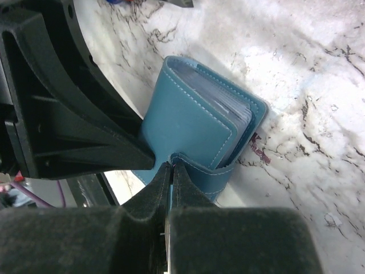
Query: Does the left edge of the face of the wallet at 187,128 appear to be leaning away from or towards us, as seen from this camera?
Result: away
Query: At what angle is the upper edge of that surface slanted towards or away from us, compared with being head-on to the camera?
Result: 14 degrees towards
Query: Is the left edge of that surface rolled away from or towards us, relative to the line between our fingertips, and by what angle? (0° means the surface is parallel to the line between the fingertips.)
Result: 42 degrees away
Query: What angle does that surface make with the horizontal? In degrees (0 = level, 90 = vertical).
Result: 3 degrees
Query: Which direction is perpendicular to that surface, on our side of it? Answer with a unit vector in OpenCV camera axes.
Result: x=-0.68, y=0.21, z=-0.71
